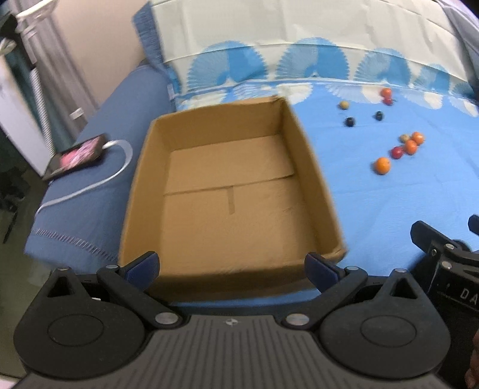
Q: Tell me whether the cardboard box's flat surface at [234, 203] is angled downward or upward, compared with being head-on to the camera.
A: Upward.
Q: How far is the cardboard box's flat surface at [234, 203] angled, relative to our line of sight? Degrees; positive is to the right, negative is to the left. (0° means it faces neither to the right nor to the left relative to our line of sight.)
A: -10
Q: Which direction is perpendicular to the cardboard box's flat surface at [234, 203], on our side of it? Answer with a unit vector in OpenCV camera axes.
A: [-0.13, -0.57, -0.81]
